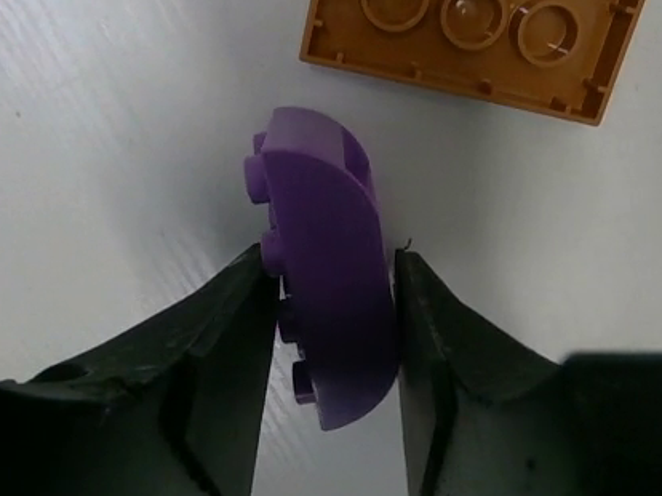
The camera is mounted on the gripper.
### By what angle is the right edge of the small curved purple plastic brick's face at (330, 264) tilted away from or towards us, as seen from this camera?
Away by 4°

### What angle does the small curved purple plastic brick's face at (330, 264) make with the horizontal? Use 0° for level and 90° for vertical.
2°

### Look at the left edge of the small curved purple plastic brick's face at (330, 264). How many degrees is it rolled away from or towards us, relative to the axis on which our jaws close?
Towards by 6°

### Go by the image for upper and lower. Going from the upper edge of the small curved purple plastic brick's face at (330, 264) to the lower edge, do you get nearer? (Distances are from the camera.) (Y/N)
N

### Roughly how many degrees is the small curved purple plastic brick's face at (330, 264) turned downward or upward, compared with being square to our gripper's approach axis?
Up by 30°

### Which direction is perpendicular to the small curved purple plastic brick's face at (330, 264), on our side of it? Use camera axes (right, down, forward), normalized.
(0.06, 0.43, -0.90)

